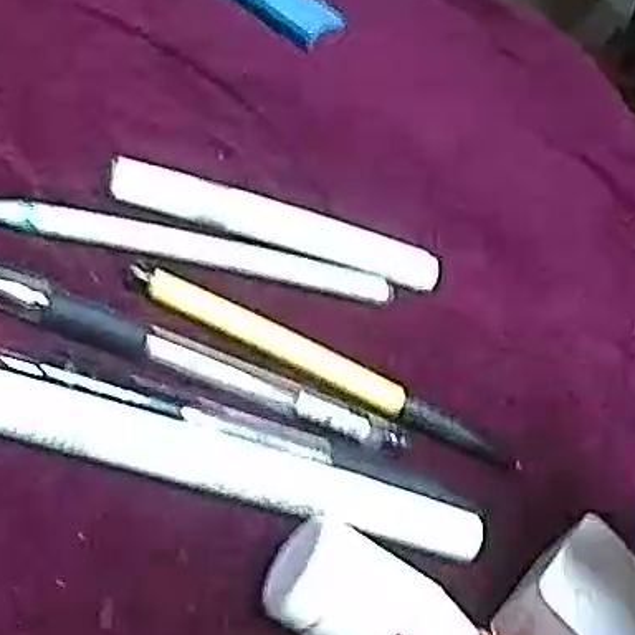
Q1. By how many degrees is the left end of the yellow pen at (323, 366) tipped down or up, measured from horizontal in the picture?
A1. 27 deg up.

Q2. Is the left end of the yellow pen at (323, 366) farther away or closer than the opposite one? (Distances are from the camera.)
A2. Closer.

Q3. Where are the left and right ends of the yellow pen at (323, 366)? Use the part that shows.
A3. (130, 272) and (514, 464)

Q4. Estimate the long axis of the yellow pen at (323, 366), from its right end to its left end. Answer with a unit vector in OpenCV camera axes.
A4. (-0.87, -0.44, -0.22)

